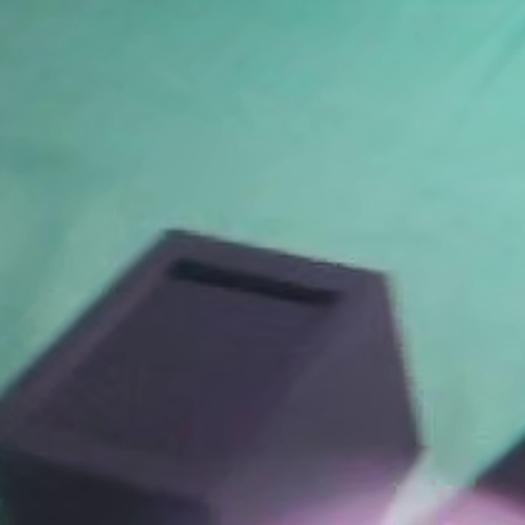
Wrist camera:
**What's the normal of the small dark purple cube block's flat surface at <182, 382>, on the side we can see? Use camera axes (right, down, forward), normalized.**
[-0.23, -0.76, -0.61]

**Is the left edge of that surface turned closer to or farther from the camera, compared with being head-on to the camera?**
Farther.

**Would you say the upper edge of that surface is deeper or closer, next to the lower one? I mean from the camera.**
Deeper.

